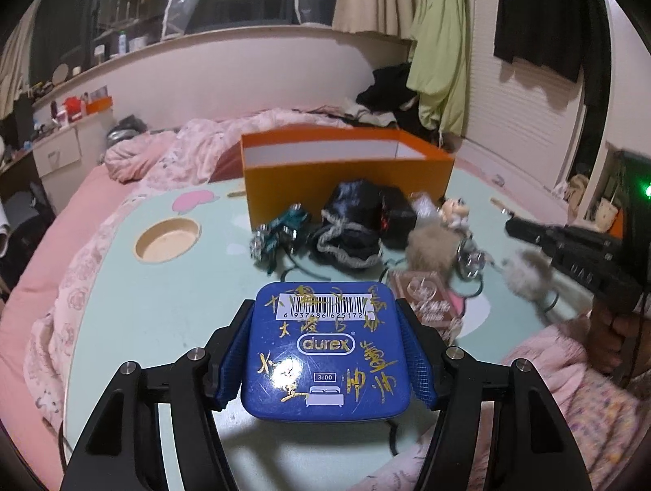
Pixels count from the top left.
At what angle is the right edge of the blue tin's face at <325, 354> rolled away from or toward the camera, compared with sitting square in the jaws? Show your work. Normal (right, down, forward): (0.00, -0.69, -0.73)
Line between the fingertips: (1.00, 0.01, 0.01)
Result: 1° toward the camera.
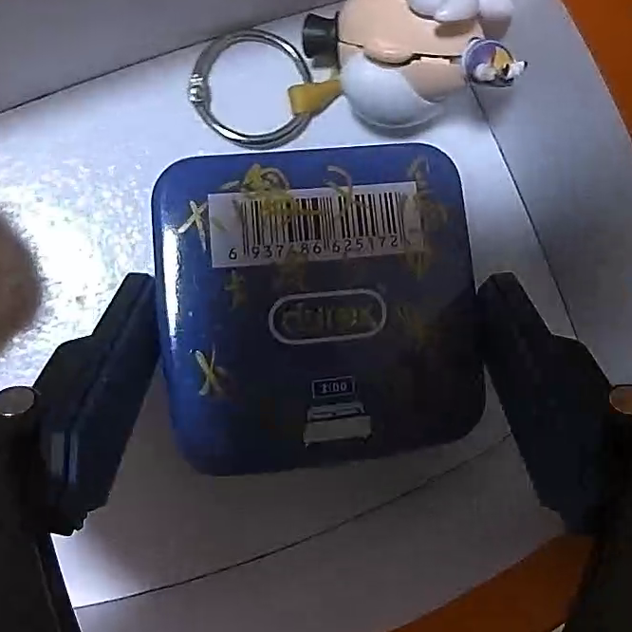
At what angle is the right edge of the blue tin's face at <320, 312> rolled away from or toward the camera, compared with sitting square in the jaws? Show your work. Normal (right, down, forward): (0.10, -0.02, -0.99)
Line between the fingertips: (1.00, 0.00, 0.00)
Result: 6° away from the camera.
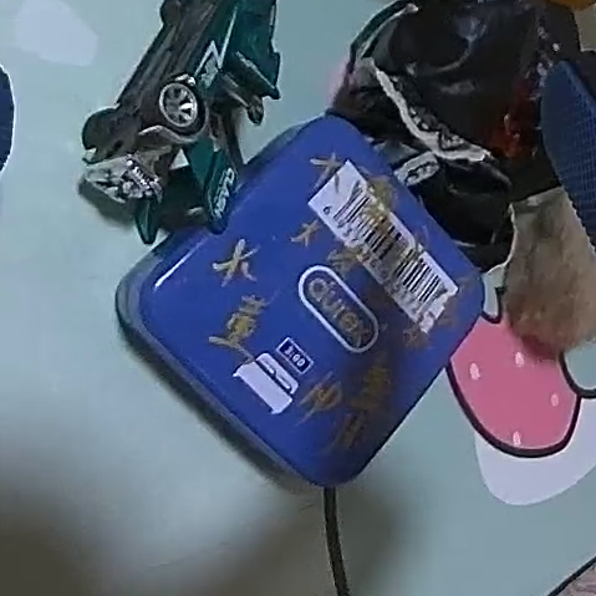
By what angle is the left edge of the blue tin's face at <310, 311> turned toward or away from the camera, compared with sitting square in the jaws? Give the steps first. Normal (right, down, forward): (0.57, -0.07, -0.82)
Line between the fingertips: (1.00, -0.01, 0.03)
Result: 33° toward the camera.
